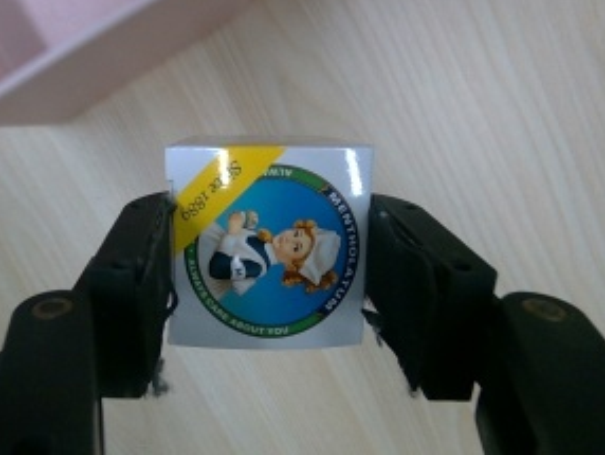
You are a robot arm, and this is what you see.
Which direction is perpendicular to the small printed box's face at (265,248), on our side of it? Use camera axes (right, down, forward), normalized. (0.10, 0.21, -0.97)
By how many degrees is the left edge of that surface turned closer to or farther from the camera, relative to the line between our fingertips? Farther by 4 degrees
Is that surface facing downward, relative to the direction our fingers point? No
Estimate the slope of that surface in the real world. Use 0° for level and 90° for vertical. 5 degrees
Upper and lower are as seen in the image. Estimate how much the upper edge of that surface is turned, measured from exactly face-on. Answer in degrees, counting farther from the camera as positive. -15
